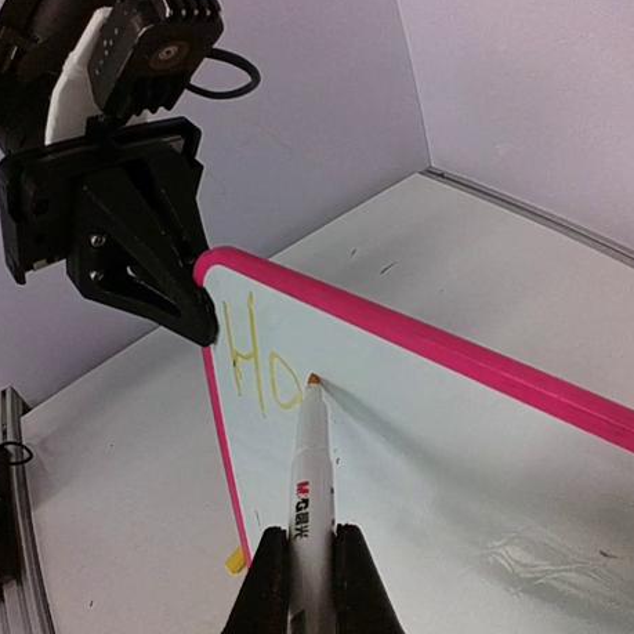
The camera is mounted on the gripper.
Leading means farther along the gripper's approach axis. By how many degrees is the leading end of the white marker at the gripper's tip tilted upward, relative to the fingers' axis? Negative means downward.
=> -5
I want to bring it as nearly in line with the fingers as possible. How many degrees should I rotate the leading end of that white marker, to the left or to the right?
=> 0 deg
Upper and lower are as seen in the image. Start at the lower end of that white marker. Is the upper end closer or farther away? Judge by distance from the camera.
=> farther away
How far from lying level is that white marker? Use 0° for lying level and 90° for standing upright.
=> 19 deg
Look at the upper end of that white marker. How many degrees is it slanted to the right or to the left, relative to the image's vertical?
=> 0 deg
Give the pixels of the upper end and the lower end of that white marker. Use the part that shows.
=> (312, 374) and (310, 633)
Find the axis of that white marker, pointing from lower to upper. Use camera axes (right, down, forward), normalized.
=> (-0.01, -0.38, 0.92)
